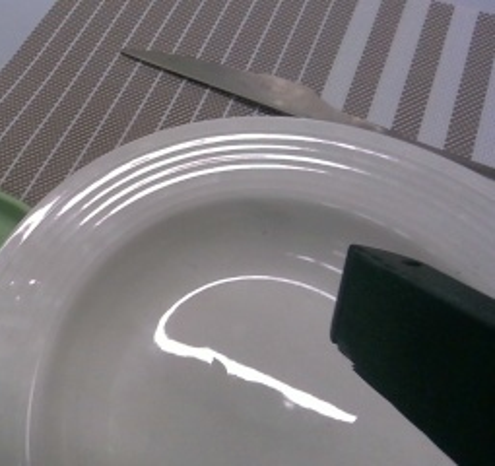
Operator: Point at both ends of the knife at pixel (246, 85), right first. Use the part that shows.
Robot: (384, 128) and (124, 47)
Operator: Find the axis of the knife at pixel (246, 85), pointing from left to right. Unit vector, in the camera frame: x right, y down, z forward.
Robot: [0.92, 0.38, 0.13]
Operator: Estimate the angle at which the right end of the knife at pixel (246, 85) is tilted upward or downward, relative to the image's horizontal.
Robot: Down by 17 deg.
